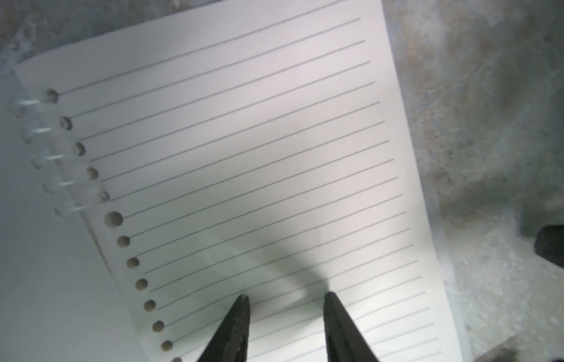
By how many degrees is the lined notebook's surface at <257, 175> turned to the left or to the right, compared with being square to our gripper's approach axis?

right by 2°

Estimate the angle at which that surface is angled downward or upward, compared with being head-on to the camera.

down by 7°

